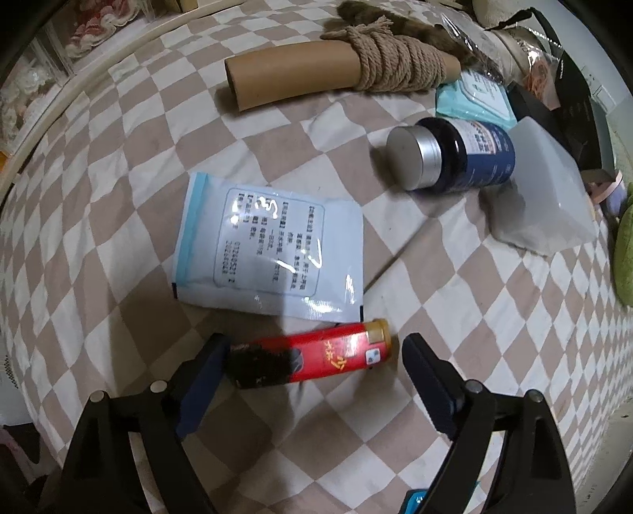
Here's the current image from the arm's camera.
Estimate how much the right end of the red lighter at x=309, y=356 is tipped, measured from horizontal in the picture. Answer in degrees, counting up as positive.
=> 11
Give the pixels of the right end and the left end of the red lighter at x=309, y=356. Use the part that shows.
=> x=390, y=336 and x=226, y=369
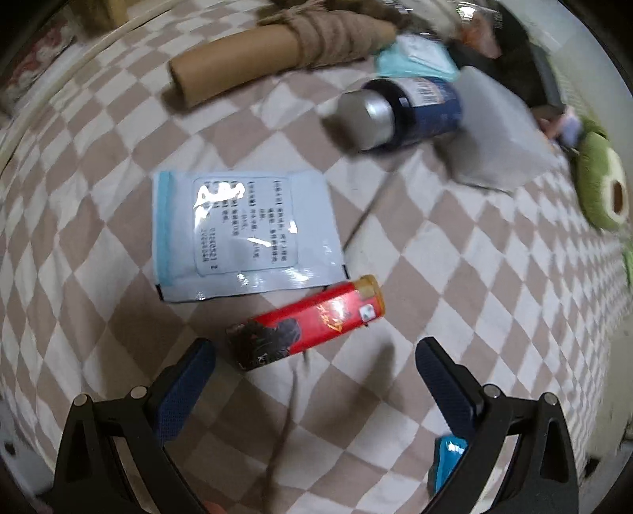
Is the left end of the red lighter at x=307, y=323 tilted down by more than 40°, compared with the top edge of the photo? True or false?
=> false
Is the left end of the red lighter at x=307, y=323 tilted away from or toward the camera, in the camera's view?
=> toward
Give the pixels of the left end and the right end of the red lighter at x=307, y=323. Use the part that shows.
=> x=233, y=353 and x=380, y=289
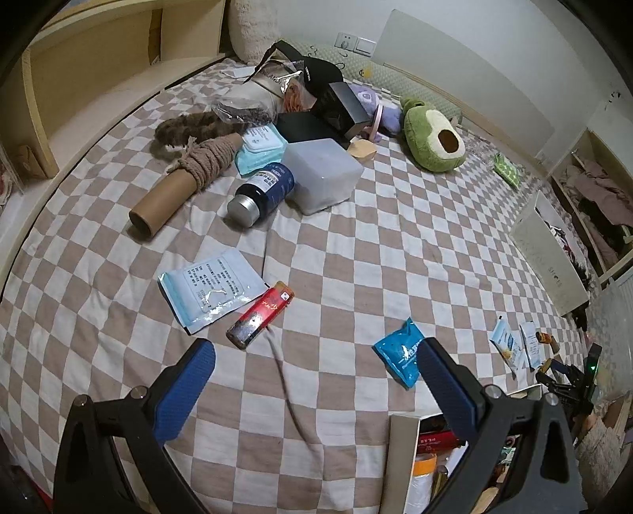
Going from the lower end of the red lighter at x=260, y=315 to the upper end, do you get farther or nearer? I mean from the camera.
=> farther
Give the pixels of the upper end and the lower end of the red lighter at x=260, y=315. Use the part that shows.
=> x=288, y=287 and x=232, y=343
